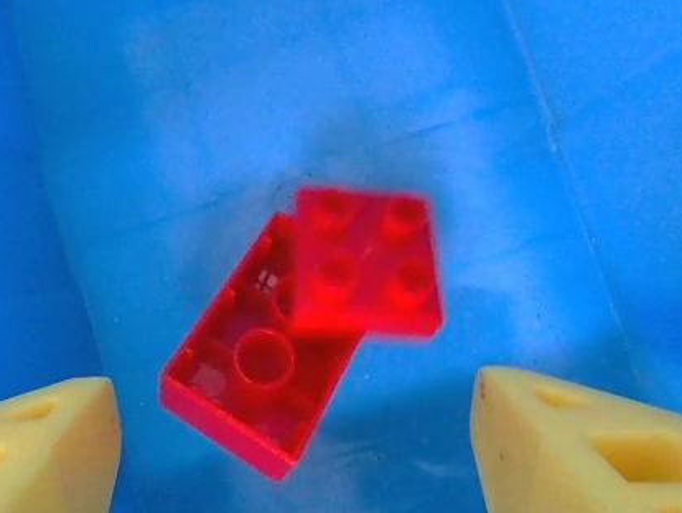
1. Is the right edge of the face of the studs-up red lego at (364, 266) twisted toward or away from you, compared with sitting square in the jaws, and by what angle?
5° away
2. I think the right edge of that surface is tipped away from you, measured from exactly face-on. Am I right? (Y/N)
Y
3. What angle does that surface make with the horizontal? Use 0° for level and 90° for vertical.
26°
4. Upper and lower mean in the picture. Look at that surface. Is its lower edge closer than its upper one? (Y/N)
Y
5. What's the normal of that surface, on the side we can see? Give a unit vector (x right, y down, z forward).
[0.14, -0.35, -0.92]
